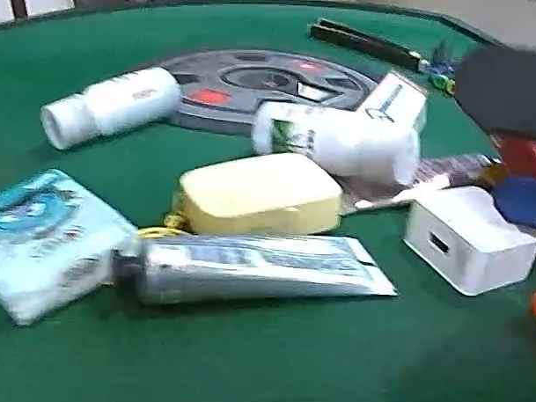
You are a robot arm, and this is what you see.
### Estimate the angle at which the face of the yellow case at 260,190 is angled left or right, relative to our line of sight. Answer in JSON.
{"direction": "right", "degrees": 4}

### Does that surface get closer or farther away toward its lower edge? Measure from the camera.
closer

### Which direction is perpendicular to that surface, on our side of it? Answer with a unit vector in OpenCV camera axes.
x=0.05, y=-0.83, z=-0.55

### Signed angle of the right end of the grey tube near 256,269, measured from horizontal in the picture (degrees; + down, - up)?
-1

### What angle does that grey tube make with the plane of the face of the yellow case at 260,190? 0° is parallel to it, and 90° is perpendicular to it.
12 degrees

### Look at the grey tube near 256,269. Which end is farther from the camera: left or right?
the right end

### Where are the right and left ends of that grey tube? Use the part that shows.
396,271 and 115,274

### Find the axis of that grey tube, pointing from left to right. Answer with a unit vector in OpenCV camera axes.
x=0.91, y=0.02, z=0.42

